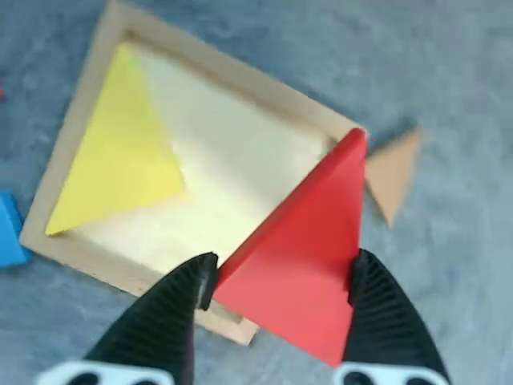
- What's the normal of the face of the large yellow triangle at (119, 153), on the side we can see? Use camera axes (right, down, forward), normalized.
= [-0.01, 0.20, -0.98]
